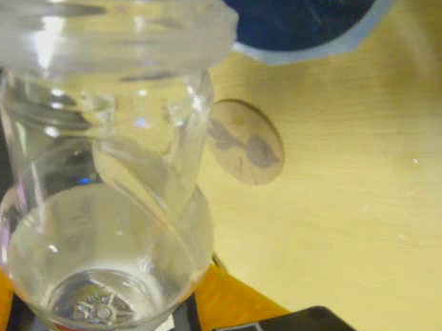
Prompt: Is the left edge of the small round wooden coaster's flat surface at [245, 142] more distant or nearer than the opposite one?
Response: more distant

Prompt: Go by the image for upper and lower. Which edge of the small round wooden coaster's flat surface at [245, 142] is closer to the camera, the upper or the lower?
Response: the upper edge

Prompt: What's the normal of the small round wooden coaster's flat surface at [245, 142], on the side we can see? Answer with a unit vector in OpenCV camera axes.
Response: [-0.66, 0.51, -0.56]

